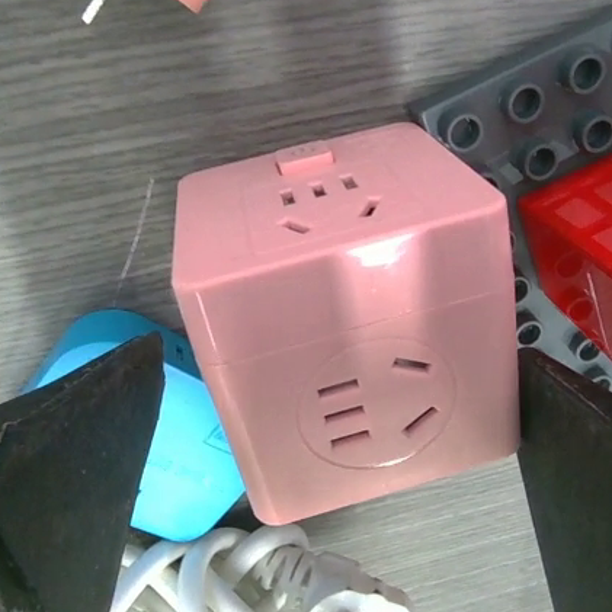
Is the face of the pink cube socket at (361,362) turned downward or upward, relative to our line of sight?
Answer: downward
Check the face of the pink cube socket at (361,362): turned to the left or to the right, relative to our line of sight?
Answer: to the right
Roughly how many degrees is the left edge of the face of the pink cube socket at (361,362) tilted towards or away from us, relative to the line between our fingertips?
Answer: towards us by 13°
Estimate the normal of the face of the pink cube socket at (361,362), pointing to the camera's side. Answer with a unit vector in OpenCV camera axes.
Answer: [0.17, 0.47, -0.87]
